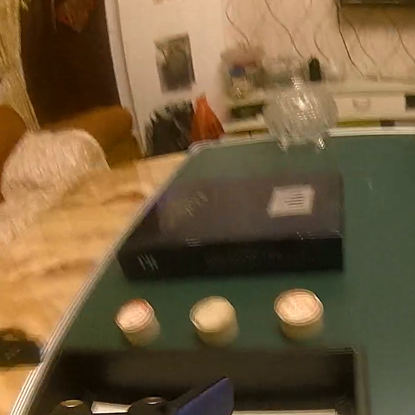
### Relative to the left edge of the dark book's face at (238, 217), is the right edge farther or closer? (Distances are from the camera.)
closer

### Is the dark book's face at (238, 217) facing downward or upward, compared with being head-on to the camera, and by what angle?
61° upward

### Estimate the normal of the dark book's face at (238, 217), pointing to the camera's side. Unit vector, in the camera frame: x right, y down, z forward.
(-0.24, -0.87, -0.43)

